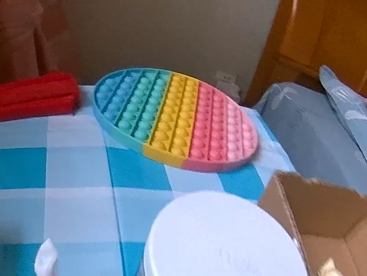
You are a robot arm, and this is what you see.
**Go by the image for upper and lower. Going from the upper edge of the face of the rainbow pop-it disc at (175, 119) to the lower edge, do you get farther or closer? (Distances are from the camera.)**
Closer.

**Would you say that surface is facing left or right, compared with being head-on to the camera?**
Right.

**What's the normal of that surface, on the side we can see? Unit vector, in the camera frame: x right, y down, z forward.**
x=0.29, y=-0.78, z=-0.56

